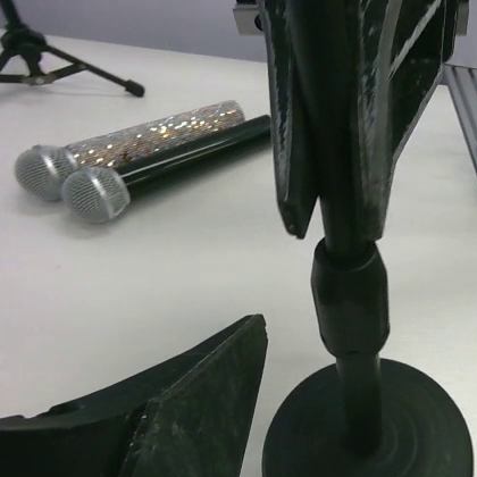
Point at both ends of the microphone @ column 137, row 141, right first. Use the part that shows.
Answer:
column 241, row 110 and column 15, row 176
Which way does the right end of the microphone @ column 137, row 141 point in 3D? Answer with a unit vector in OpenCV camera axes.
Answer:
(0.82, -0.42, 0.39)
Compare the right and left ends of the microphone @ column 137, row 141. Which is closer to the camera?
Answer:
left
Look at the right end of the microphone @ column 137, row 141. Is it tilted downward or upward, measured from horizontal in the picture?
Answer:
up
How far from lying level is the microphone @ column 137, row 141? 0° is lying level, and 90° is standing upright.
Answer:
3°
